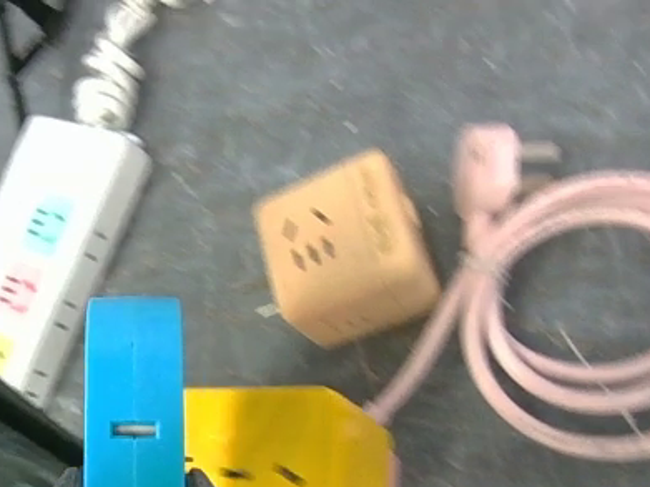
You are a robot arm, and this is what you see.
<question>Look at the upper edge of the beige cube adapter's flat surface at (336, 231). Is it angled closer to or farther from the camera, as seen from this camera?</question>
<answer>farther from the camera</answer>
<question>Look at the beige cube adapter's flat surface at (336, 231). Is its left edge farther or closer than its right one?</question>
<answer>farther</answer>
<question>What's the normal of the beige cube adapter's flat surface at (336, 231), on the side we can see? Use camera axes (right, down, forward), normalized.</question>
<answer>[-0.33, -0.35, -0.88]</answer>
